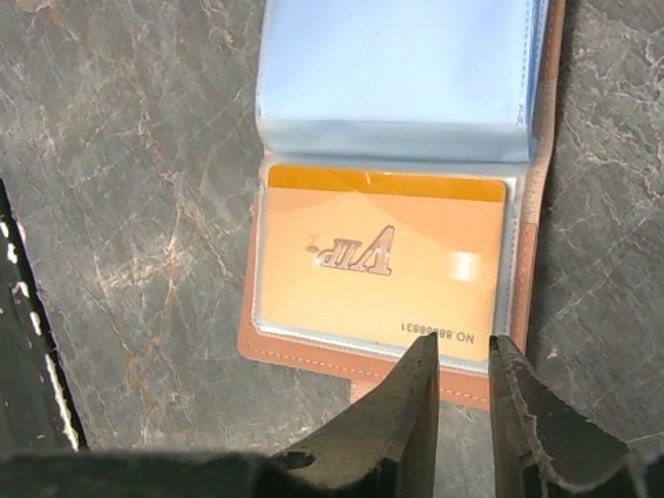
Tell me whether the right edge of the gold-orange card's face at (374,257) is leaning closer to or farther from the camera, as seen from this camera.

closer

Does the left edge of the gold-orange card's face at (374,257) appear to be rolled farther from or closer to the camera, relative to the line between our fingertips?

farther

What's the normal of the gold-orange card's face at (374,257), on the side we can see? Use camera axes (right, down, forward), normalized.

[-0.57, 0.03, -0.82]

